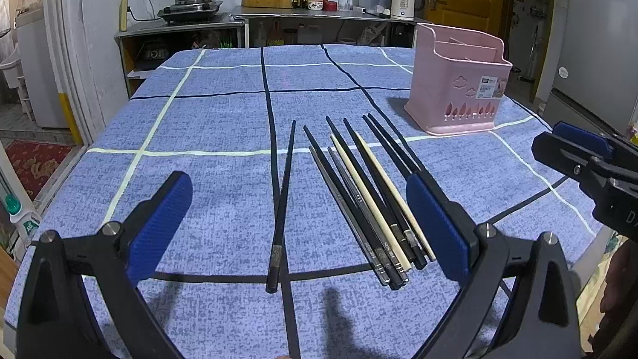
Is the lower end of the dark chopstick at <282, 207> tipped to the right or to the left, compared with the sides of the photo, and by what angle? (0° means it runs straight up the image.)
Left by 8°.
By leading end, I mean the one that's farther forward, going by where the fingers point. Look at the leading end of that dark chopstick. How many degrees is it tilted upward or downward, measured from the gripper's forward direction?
Up by 9°.
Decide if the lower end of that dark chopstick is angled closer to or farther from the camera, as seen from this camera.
Closer.
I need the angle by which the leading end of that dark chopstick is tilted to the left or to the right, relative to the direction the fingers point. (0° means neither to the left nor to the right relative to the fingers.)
Right by 4°.
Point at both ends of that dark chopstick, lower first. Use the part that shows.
<270, 293> and <294, 120>
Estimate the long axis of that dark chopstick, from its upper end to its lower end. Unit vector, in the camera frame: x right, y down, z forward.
[0.01, 0.67, -0.75]
